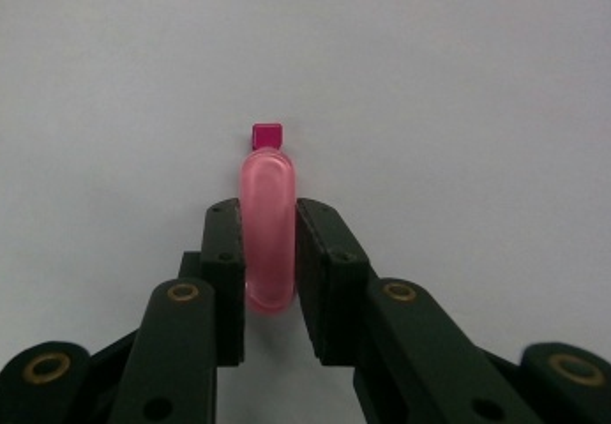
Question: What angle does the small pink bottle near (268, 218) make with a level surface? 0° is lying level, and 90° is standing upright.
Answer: 6 degrees

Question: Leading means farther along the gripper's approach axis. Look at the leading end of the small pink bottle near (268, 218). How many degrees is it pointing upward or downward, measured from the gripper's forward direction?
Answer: 75 degrees upward

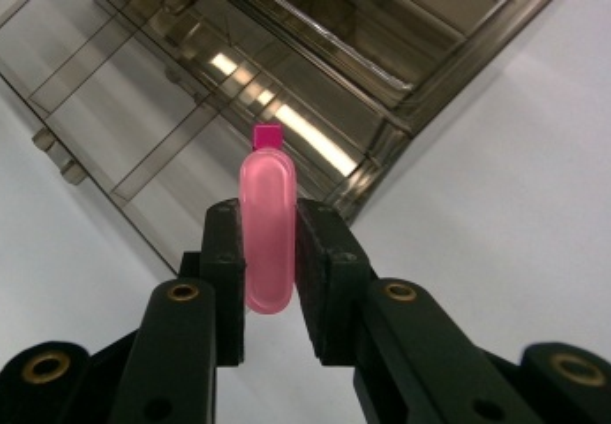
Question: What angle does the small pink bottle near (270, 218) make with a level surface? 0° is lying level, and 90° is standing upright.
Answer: 25 degrees

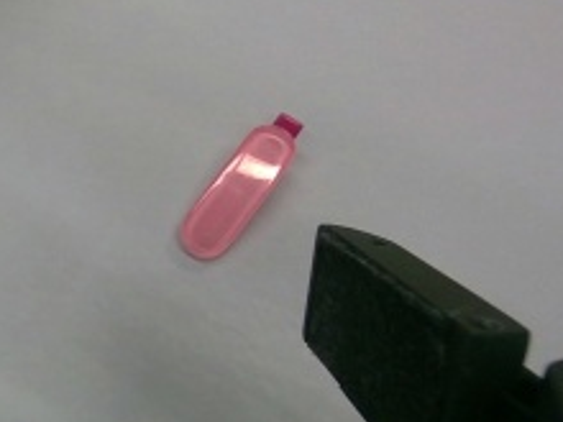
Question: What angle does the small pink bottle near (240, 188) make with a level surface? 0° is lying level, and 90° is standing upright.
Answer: 9 degrees

